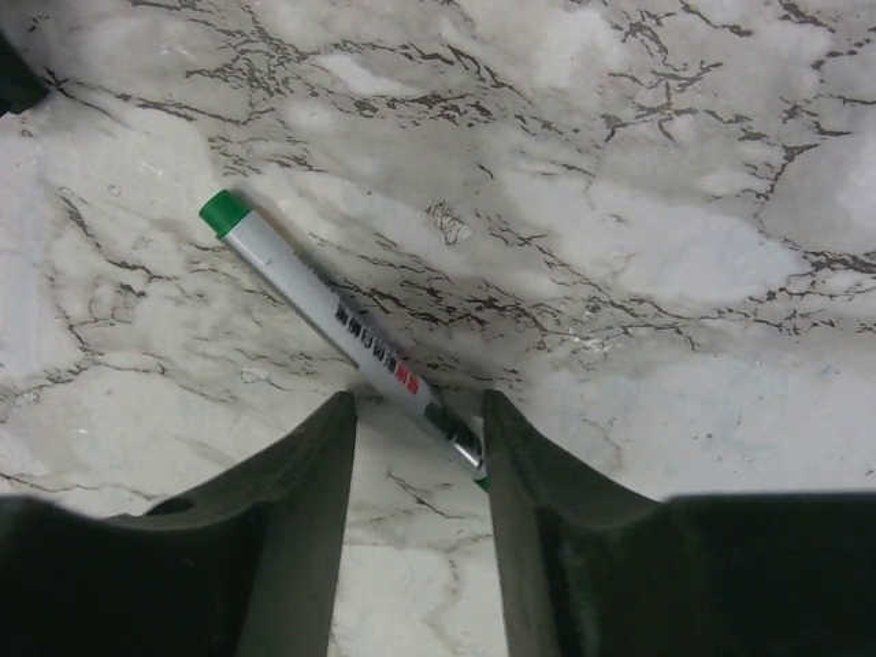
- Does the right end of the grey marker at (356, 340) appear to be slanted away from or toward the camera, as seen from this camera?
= away from the camera
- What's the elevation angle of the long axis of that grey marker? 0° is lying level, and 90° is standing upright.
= 1°
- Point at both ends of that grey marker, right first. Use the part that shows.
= (494, 473) and (210, 198)
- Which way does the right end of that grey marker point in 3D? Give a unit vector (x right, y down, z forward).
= x=0.64, y=0.68, z=0.35
